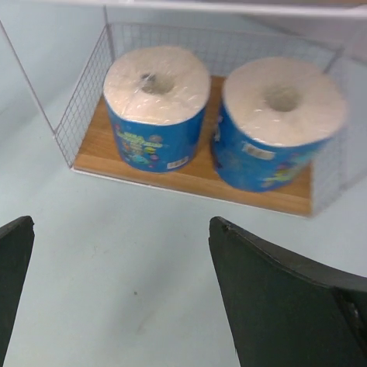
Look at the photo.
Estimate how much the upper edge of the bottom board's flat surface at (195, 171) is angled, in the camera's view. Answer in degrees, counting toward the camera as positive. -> -28
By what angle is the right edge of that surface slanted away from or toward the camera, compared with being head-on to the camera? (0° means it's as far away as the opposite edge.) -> away from the camera by 6 deg
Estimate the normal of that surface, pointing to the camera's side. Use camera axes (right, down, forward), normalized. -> (0.06, -0.43, -0.90)
